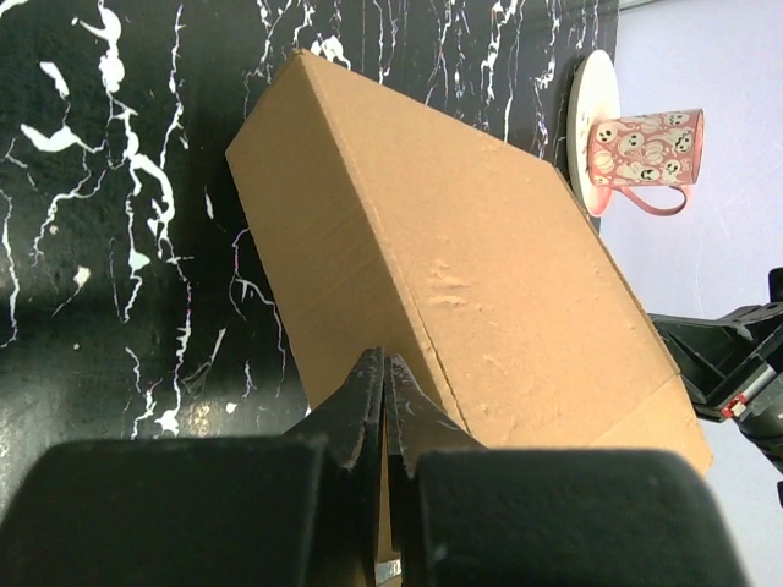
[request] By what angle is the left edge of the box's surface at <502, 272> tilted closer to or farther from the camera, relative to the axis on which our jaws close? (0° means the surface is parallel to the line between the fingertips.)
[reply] Closer to the camera by 41 degrees
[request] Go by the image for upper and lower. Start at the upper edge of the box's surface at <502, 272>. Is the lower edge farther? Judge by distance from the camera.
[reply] No
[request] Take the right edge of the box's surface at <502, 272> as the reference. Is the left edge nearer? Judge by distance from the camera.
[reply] Yes
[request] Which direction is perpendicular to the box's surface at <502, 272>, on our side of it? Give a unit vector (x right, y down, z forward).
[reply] [0.66, -0.45, -0.60]
